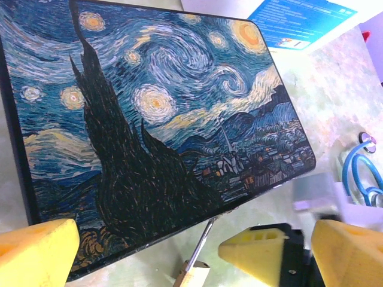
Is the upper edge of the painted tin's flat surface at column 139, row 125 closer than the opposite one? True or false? false
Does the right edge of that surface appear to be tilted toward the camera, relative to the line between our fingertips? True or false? false
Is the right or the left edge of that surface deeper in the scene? the right edge
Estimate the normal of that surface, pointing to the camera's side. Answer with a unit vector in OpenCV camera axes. (0.46, -0.31, -0.83)
